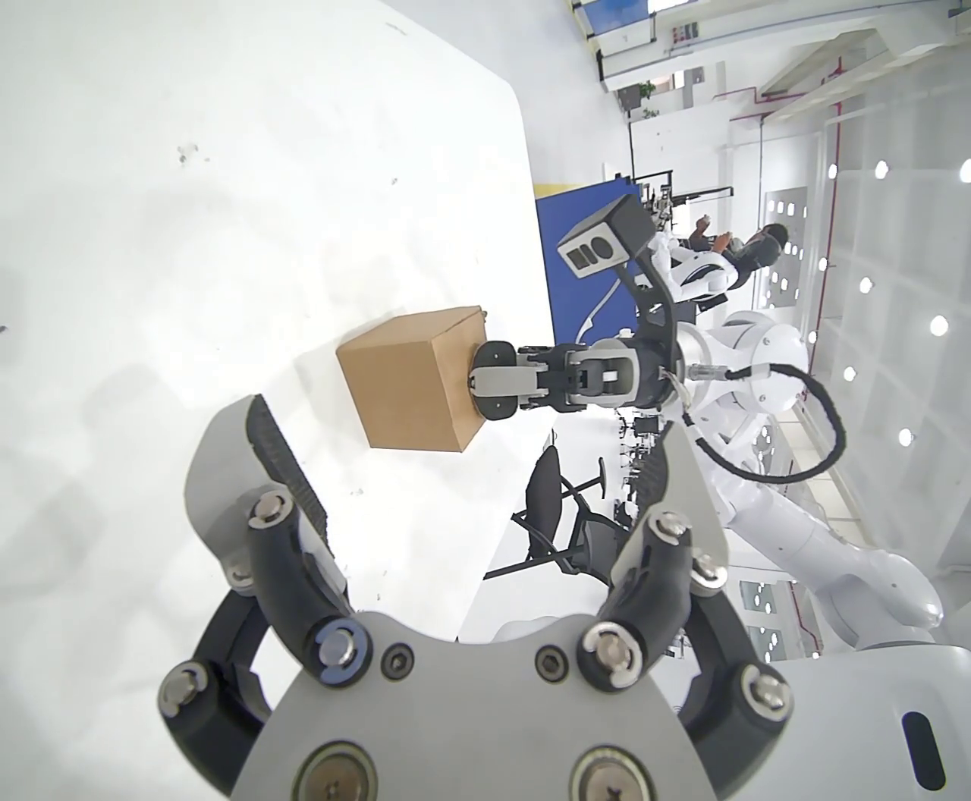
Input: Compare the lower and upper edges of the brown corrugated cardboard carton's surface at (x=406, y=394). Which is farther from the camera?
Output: the lower edge
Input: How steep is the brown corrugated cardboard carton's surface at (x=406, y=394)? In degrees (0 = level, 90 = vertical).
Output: 88 degrees
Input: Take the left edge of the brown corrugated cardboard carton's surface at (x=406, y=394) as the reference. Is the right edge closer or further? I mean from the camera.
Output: closer
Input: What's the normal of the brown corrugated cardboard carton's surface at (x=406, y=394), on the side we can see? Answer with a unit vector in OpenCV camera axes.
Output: [-0.33, 0.42, -0.84]
